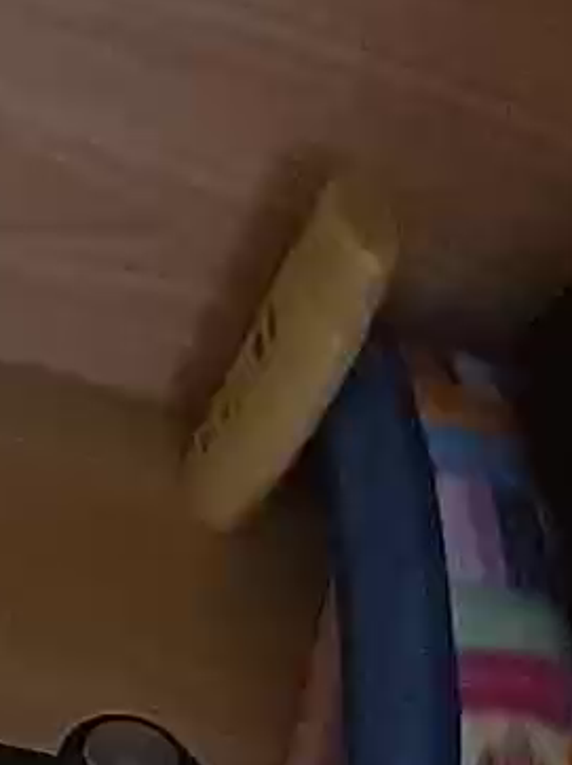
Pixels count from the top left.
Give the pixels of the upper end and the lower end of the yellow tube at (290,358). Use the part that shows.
(368,188) and (200,523)
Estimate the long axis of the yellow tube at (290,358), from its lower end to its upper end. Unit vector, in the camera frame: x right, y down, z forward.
x=0.42, y=-0.75, z=-0.51
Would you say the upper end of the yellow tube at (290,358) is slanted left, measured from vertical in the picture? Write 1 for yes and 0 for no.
0
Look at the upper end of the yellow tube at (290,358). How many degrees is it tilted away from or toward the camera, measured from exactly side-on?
toward by 30 degrees
